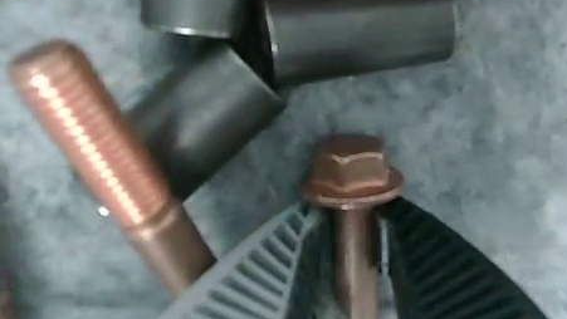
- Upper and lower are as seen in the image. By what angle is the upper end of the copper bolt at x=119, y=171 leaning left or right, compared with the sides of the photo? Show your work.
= Ends: upper x=36, y=47; lower x=195, y=283
Result: Left by 34 deg.
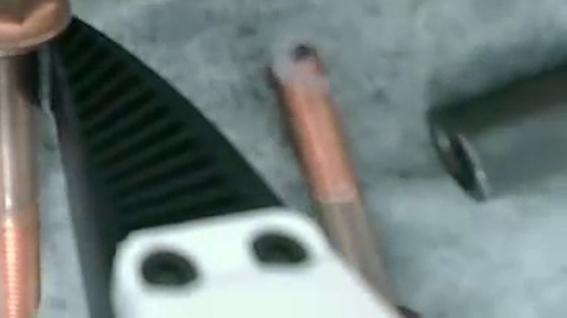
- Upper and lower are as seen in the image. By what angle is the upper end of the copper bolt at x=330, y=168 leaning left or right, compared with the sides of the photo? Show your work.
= Ends: upper x=291, y=47; lower x=373, y=304
Result: Left by 18 deg.
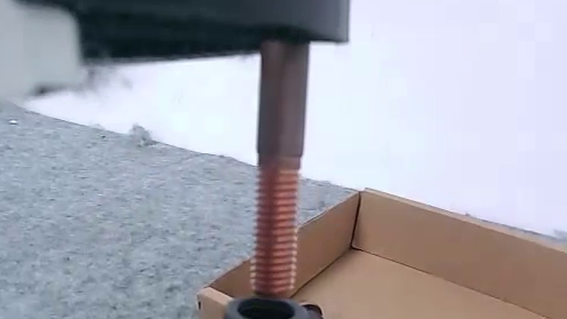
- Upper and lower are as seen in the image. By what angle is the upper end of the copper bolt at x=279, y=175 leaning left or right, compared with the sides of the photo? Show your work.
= Ends: upper x=285, y=42; lower x=274, y=296
Result: Right by 3 deg.
